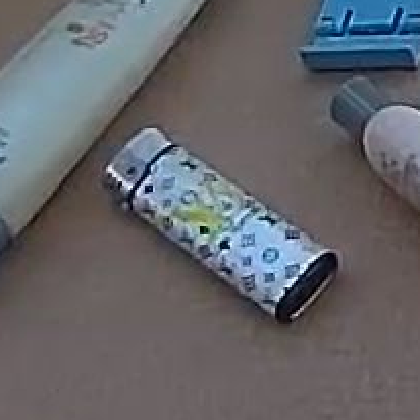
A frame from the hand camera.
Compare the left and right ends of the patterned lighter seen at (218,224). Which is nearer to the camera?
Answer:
The right end.
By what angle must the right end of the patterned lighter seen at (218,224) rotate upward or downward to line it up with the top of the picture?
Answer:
Turn it 36 degrees upward.
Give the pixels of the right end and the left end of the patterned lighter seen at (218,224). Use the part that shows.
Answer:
(320,296) and (117,150)
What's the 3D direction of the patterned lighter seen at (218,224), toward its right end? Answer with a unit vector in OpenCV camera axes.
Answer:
(0.61, 0.42, -0.67)
